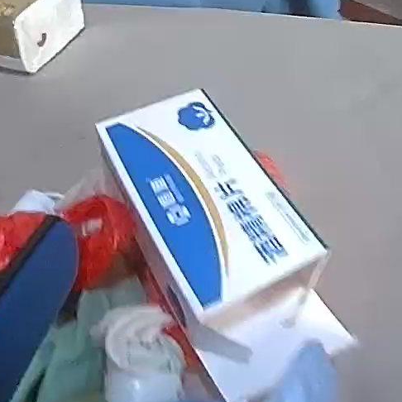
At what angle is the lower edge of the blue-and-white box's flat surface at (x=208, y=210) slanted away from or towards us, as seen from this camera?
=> 32 degrees towards us
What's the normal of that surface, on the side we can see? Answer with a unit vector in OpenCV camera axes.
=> x=-0.06, y=-0.55, z=-0.83
